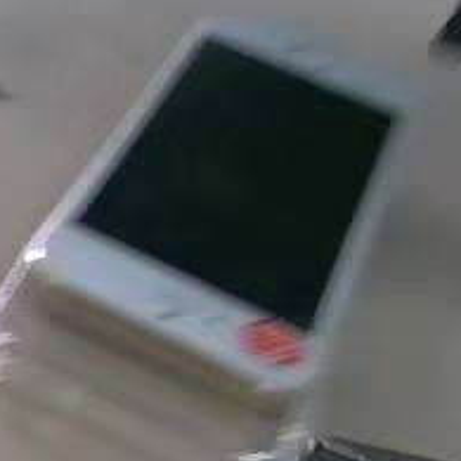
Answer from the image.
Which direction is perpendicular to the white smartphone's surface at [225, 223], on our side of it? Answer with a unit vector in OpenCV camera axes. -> x=0.36, y=-0.73, z=-0.58
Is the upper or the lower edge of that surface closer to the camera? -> lower
